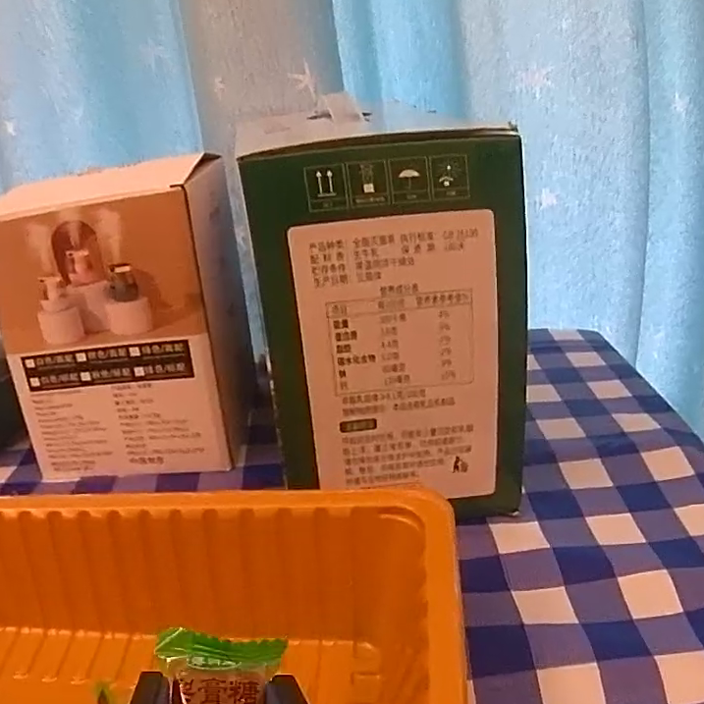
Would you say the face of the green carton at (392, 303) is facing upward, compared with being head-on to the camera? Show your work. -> Normal (right, down, forward): x=0.12, y=0.37, z=-0.92
Result: no
